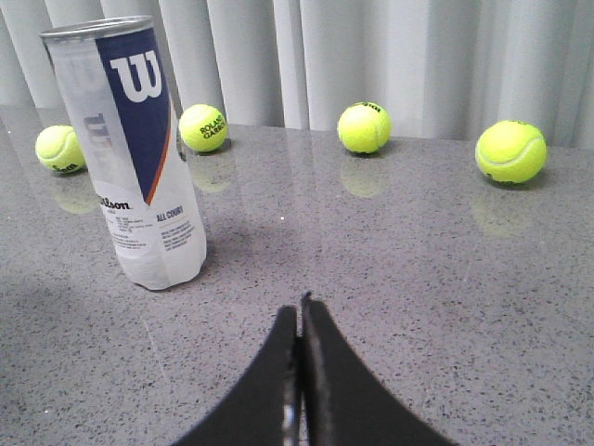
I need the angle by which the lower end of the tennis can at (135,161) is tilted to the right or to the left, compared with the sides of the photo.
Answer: 17 degrees to the right.
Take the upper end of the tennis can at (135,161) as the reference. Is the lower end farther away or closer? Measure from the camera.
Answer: Farther away.
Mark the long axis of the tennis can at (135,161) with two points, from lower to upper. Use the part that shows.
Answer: (174,285) and (91,21)
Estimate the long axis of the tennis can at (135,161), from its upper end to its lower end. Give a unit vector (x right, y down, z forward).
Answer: (0.08, 0.81, 0.58)
